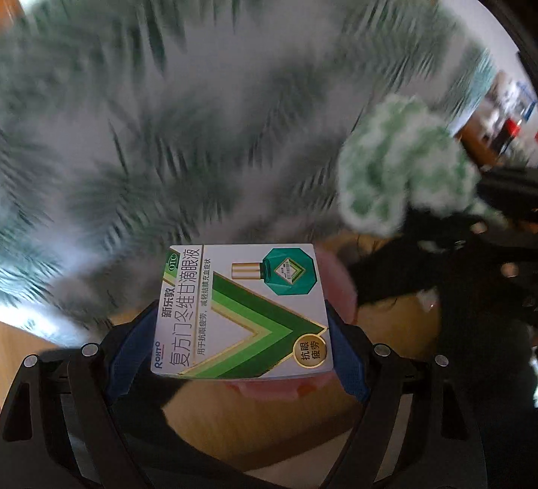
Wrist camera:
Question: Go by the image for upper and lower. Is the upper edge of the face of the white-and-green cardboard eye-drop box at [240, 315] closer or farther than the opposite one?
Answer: Farther

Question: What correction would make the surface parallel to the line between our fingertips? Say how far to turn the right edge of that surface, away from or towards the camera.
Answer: Turn it 2 degrees away from the camera

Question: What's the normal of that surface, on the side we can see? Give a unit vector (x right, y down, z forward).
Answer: [0.09, -0.57, -0.82]

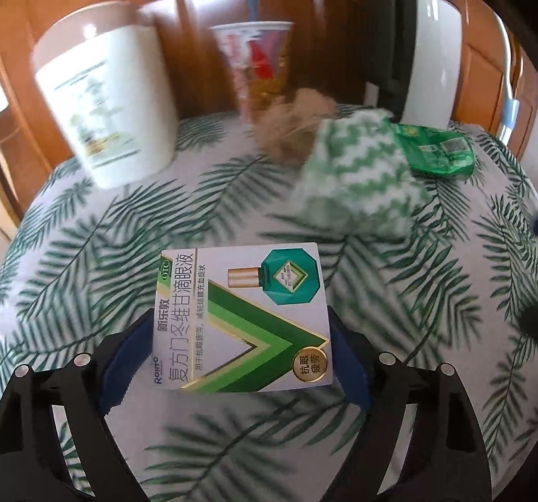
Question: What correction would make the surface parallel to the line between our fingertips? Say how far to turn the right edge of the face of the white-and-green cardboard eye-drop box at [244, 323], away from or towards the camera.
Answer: Turn it 5 degrees away from the camera

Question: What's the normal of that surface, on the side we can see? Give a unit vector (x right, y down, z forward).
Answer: [0.05, -0.49, -0.87]

